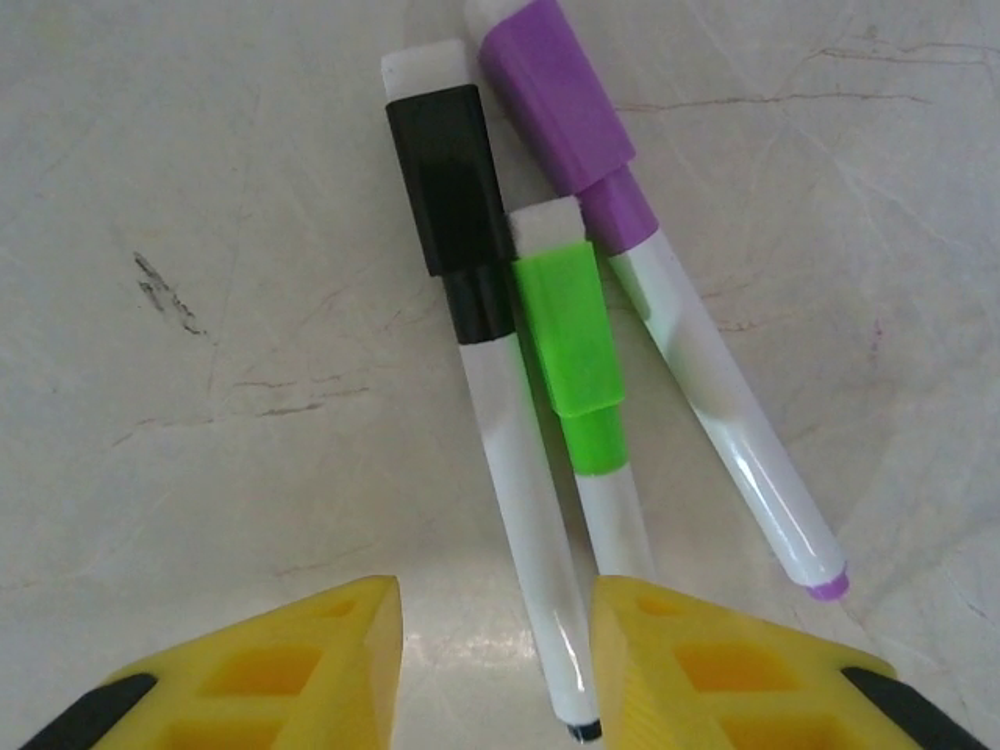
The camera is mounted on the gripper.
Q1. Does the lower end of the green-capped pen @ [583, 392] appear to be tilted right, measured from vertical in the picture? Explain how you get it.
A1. Ends: lower [632, 584]; upper [534, 206]
Result: yep

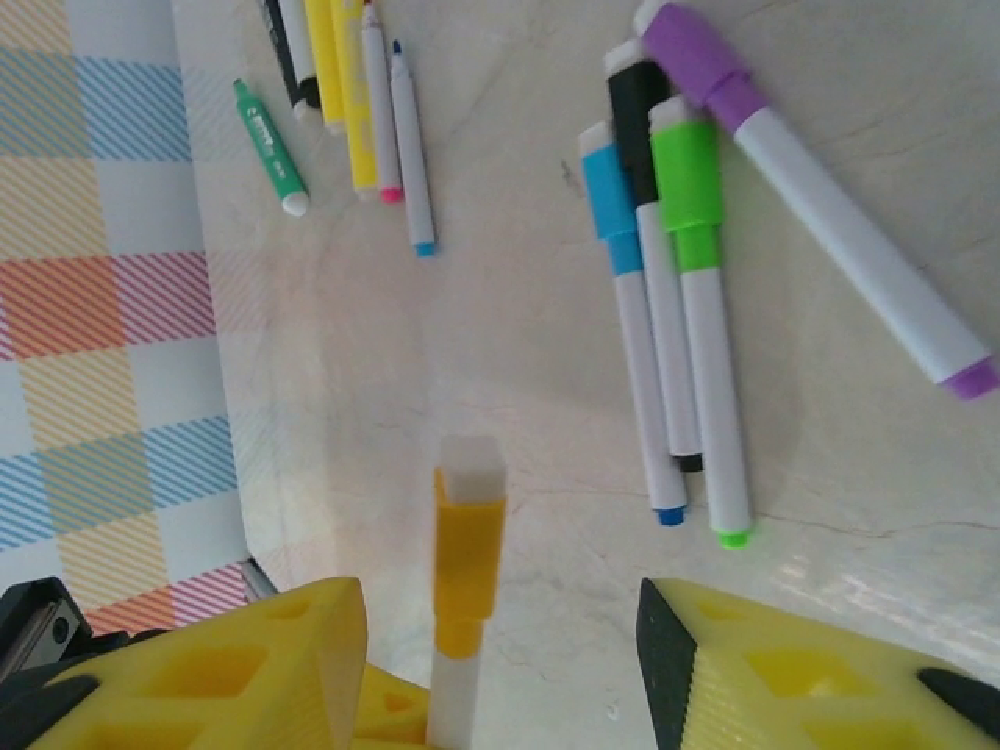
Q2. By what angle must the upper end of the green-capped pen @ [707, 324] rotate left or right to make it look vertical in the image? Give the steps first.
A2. Ends: upper [678, 96]; lower [733, 547]
Result: turn it right by 7°

